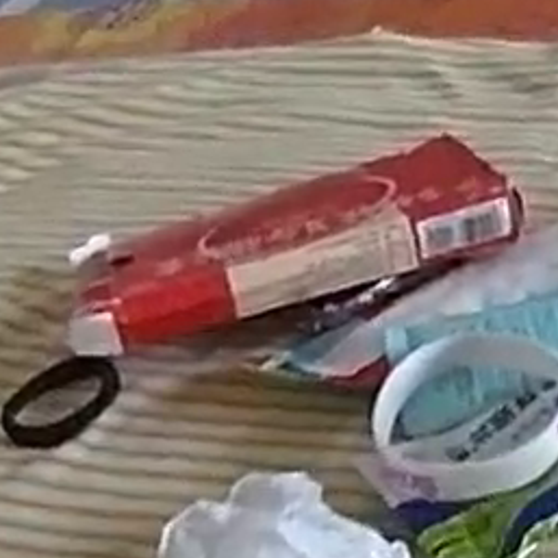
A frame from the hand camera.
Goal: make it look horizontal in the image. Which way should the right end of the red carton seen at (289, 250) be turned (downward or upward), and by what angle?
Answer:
turn it down by 17 deg
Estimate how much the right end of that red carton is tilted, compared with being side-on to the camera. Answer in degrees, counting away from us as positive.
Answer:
9
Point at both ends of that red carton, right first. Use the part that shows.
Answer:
(517, 183) and (63, 320)
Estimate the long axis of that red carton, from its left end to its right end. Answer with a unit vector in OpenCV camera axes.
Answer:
(0.95, -0.29, 0.14)
